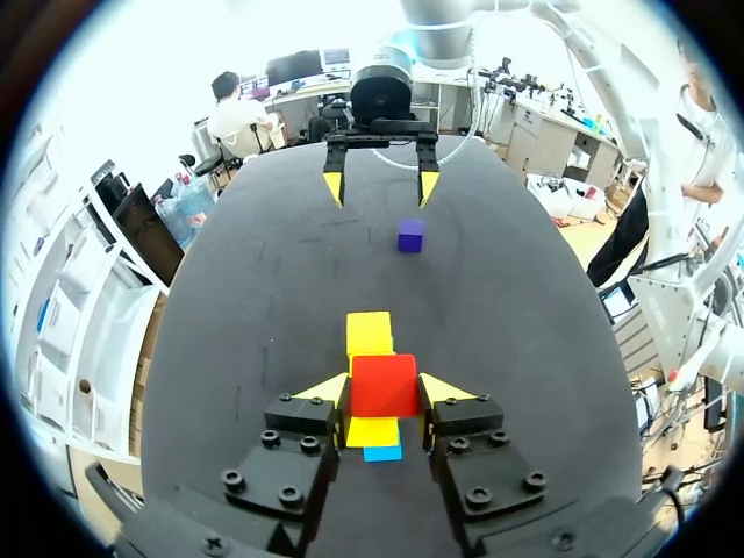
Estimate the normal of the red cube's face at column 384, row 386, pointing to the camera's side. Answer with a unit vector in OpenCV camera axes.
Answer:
x=-0.08, y=-0.57, z=-0.82
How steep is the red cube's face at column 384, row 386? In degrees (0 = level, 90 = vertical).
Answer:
2 degrees.
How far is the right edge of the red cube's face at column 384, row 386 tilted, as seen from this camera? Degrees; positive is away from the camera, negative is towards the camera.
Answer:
-2
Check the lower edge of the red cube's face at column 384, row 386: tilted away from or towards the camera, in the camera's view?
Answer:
Towards.
